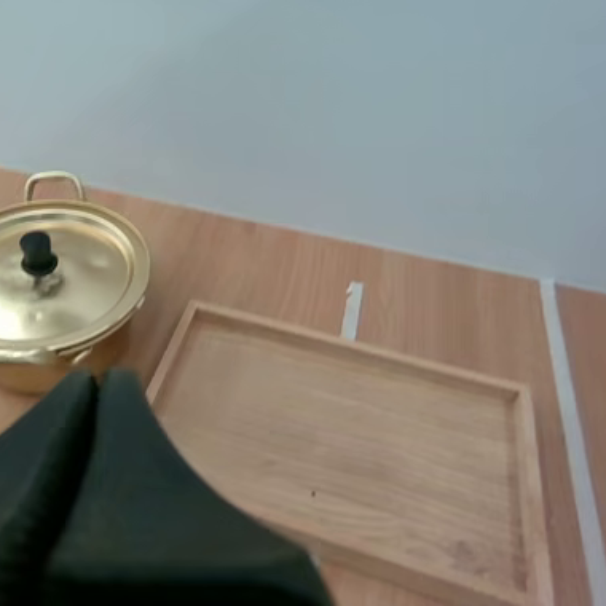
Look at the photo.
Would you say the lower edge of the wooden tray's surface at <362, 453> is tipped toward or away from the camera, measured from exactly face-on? toward
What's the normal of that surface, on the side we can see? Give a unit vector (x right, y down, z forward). x=0.12, y=-0.61, z=-0.78
